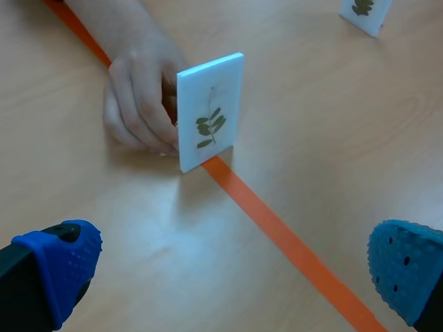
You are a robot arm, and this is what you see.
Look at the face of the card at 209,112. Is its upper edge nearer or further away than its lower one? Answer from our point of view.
Nearer
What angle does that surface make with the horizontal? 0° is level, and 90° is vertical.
83°
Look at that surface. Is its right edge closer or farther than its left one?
Farther
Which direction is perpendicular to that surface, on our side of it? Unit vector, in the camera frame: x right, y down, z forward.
(0.62, 0.57, -0.53)
